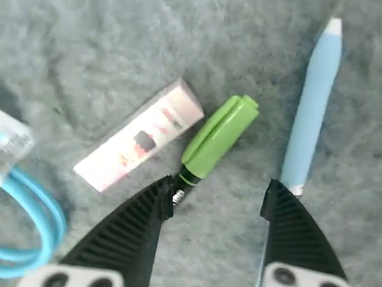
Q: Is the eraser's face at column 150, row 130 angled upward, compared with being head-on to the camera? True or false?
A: false
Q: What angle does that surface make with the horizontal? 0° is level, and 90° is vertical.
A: 2 deg
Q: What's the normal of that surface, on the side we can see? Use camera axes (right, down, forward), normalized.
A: x=-0.06, y=0.34, z=-0.94
